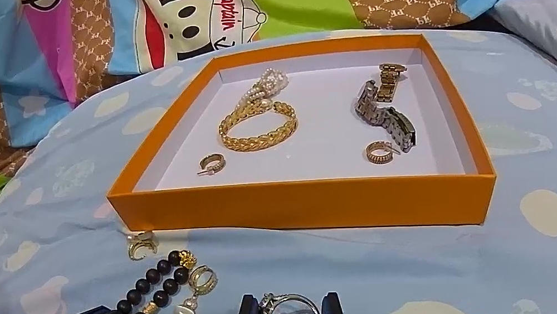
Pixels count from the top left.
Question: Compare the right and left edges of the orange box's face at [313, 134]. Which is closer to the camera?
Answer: right

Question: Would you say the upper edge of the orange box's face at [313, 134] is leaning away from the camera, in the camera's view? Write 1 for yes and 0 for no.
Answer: 1

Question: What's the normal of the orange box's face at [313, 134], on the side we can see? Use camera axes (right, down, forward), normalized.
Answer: x=-0.23, y=-0.78, z=-0.58

